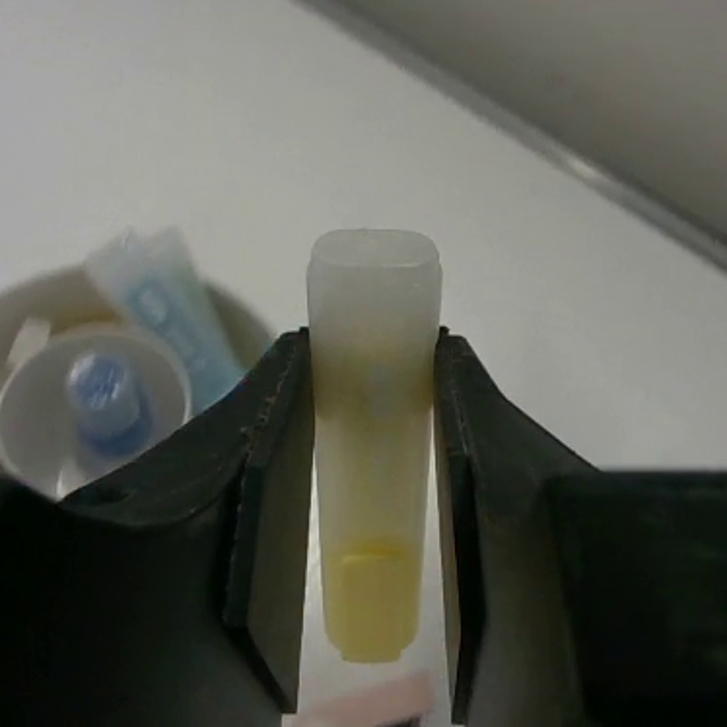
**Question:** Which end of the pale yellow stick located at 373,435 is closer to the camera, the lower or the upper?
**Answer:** upper

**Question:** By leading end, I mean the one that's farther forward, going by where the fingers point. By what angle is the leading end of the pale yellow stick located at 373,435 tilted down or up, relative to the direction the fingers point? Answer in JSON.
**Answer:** {"direction": "up", "degrees": 67}

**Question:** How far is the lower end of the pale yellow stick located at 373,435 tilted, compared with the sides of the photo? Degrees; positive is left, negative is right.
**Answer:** 0

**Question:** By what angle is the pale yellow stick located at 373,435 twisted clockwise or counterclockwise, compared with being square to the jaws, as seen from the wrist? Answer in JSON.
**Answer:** {"direction": "clockwise", "degrees": 2}

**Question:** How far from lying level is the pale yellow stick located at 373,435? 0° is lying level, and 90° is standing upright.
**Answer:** 58°

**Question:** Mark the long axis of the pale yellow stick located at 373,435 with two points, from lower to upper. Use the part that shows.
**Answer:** 375,663 and 372,230

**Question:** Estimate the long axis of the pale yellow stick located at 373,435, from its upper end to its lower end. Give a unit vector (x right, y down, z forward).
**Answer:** (0.01, 0.83, 0.56)

